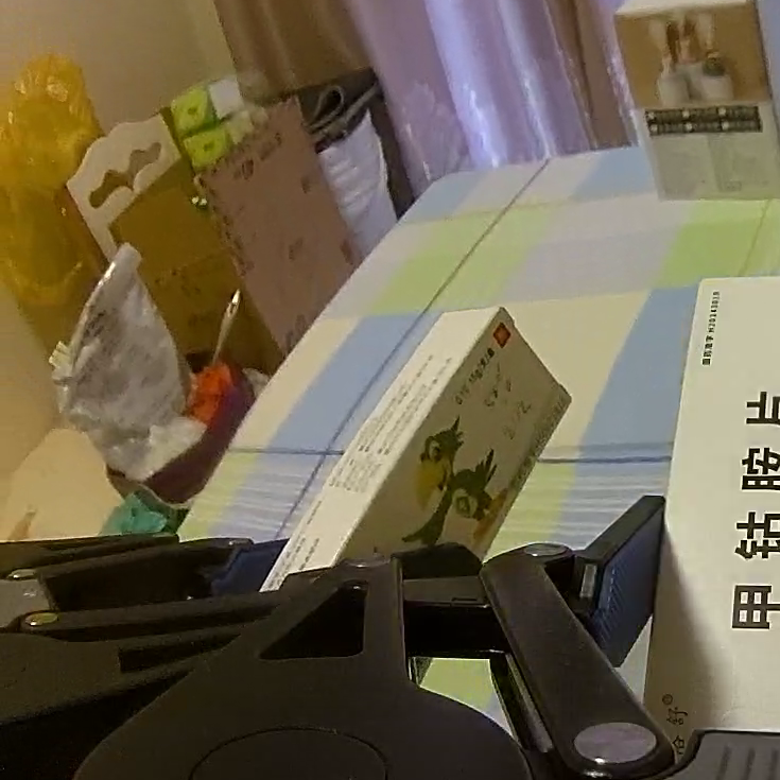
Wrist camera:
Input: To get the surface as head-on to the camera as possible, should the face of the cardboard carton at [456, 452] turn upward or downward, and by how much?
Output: Turn it upward by 4°.
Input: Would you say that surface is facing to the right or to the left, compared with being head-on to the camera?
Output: To the right.
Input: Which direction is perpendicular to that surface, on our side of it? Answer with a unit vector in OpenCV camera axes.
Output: (0.57, 0.00, -0.82)
